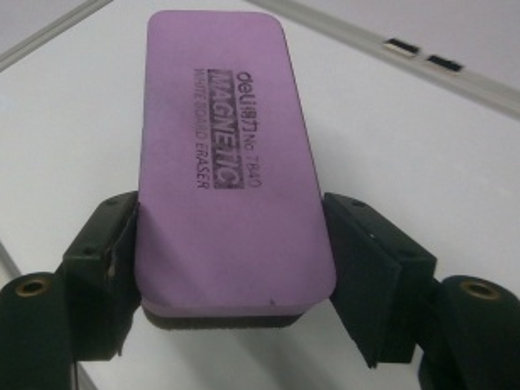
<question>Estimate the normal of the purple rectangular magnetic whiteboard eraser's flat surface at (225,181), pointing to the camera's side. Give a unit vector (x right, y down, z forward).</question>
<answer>(0.19, -0.48, -0.86)</answer>
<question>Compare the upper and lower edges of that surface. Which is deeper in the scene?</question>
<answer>upper</answer>
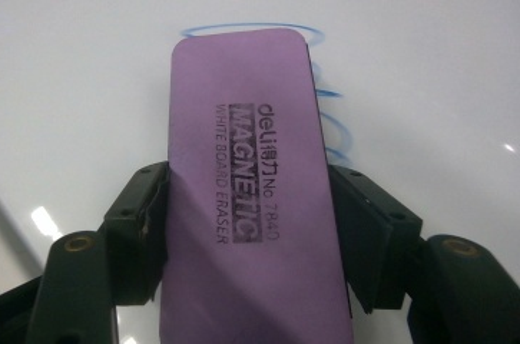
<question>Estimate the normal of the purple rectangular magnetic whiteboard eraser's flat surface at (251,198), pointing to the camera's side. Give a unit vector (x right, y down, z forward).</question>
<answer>(0.03, -0.34, -0.94)</answer>
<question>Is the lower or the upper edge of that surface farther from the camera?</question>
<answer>upper</answer>
